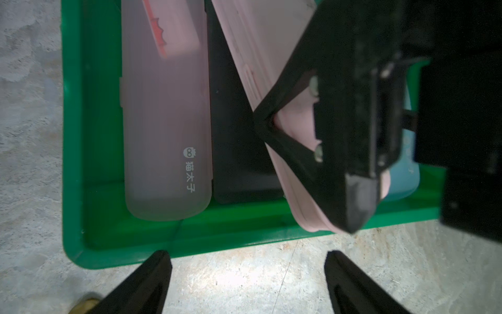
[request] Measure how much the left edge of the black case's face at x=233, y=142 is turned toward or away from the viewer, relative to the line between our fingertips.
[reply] 11° toward the viewer.
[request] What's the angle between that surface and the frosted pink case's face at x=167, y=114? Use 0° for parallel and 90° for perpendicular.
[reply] 1°.
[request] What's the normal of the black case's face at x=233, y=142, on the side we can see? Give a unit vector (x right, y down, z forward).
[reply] [0.19, -0.05, -0.98]
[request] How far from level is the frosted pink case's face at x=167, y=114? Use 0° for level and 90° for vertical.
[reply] 1°.
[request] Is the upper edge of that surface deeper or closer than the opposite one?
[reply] Deeper.
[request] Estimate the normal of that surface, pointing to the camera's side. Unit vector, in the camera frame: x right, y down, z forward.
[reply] [0.19, -0.07, -0.98]
